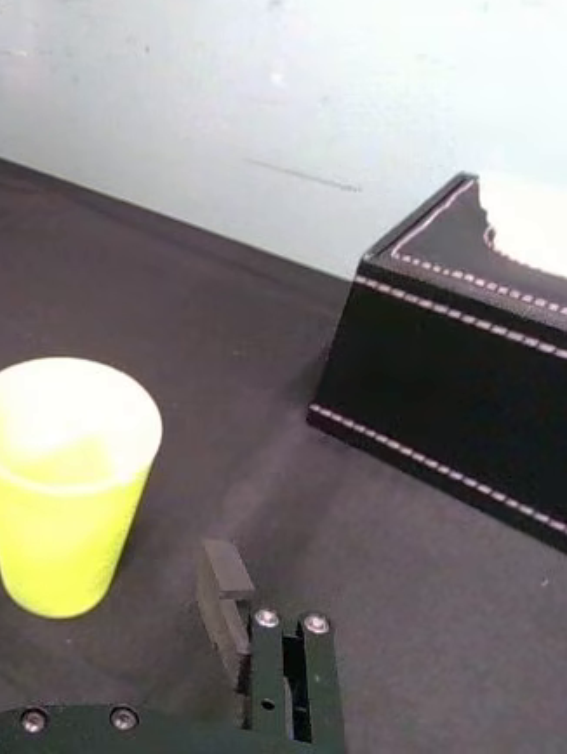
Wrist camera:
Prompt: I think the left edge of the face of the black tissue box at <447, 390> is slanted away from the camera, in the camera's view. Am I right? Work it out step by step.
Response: Normal (right, down, forward): (-0.45, 0.48, -0.75)
Result: yes

